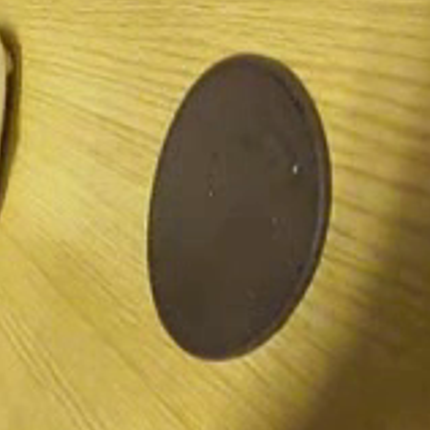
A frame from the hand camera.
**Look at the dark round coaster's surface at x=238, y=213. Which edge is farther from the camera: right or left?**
Left.

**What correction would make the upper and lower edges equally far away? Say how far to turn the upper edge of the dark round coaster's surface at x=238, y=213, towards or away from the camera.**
Turn it towards the camera by 5 degrees.

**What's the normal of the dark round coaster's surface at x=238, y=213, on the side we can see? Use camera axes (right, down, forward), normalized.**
(-0.86, -0.05, -0.51)

